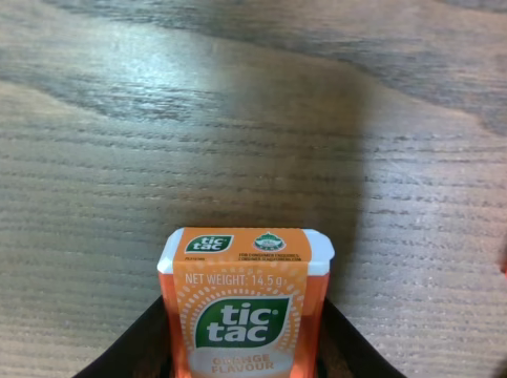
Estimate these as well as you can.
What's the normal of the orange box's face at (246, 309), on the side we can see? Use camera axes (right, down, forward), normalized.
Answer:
x=0.08, y=0.38, z=-0.92
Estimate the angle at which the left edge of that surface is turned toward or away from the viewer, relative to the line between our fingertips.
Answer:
6 deg toward.
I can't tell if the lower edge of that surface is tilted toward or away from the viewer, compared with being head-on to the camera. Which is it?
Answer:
Away.
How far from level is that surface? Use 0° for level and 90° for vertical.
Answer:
3 deg.
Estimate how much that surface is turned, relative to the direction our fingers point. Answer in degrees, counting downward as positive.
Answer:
-4
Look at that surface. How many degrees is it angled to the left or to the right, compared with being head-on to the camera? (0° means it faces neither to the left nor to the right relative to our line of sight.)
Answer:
4 deg right.
